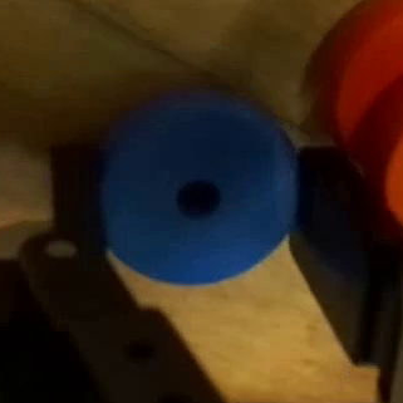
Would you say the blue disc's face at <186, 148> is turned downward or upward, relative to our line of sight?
Downward
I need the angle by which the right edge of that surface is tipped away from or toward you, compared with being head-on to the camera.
10 degrees away from me
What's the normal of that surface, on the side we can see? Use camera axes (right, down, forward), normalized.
(0.17, 0.52, -0.84)
